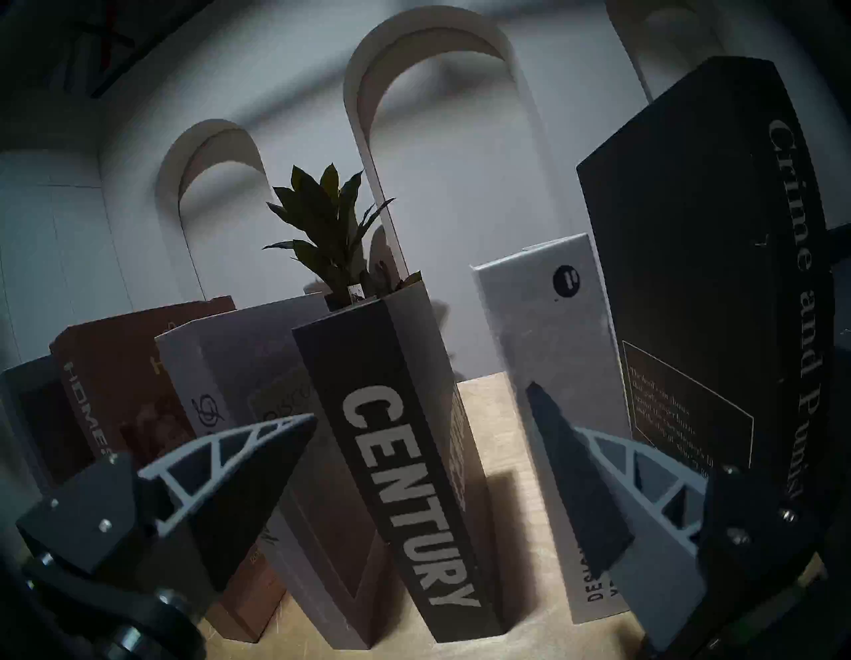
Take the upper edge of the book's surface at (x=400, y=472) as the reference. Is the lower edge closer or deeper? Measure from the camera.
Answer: Deeper.
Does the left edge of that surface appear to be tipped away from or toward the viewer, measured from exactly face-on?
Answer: Away.
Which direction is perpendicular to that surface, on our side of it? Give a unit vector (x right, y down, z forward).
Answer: (-0.09, 0.20, -0.97)
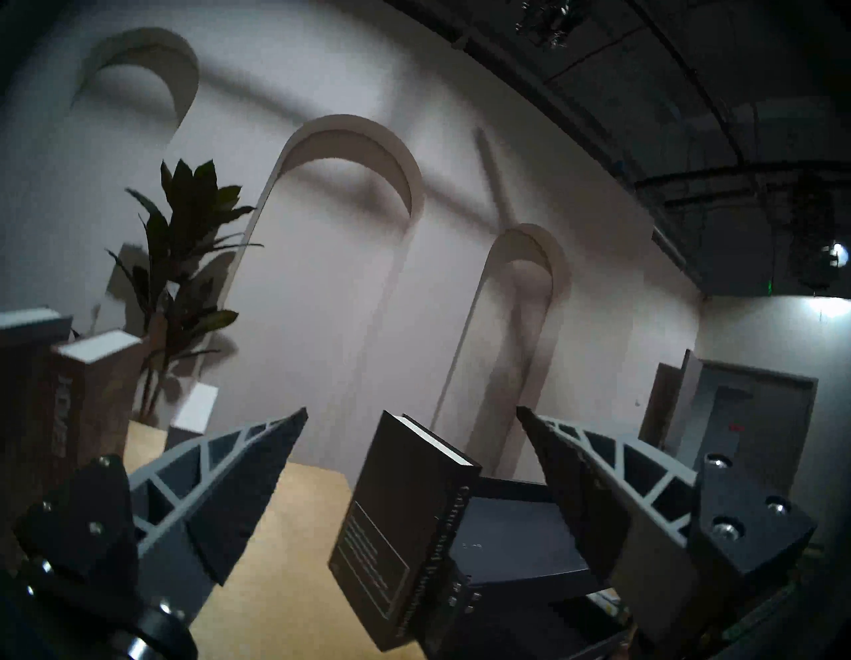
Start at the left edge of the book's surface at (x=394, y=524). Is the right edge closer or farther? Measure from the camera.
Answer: Closer.
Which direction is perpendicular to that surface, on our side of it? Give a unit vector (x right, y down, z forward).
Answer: (-0.73, -0.31, -0.61)
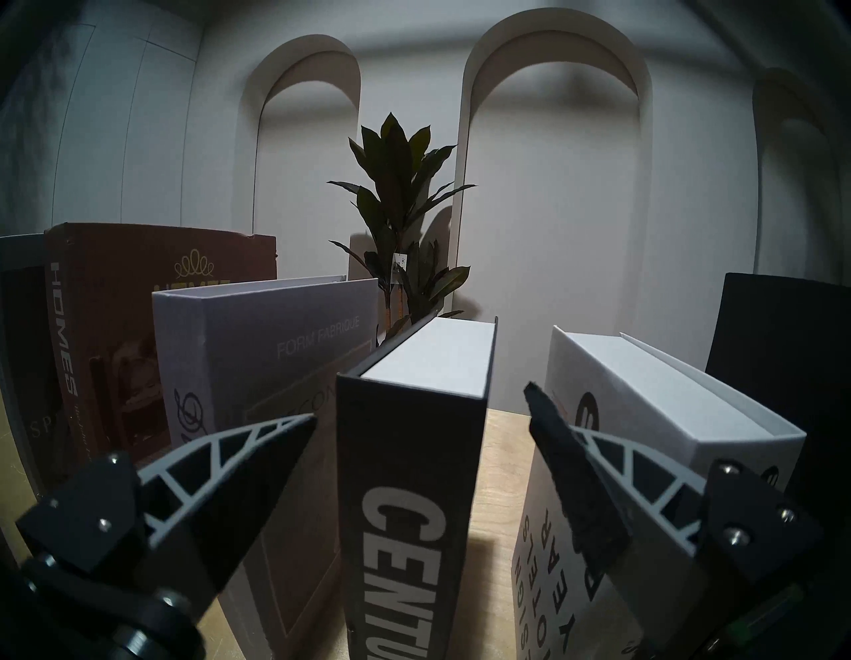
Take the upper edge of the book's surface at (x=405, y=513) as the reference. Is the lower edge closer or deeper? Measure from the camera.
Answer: Deeper.
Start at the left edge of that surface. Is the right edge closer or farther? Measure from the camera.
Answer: Closer.
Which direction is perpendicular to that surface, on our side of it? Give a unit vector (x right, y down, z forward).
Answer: (-0.22, 0.20, -0.95)
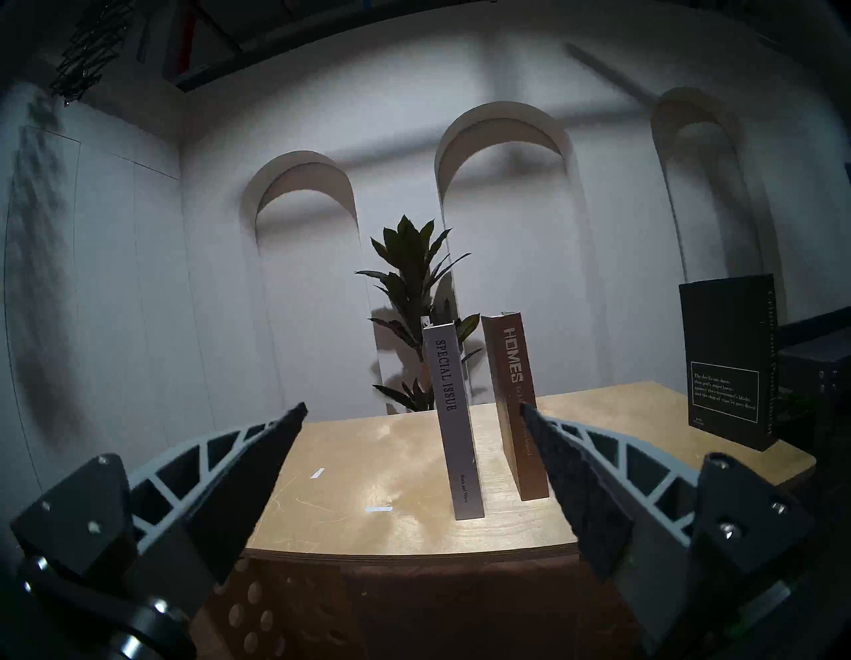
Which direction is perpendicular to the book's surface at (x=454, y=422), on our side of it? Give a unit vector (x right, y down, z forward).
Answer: (-0.08, 0.06, -0.99)
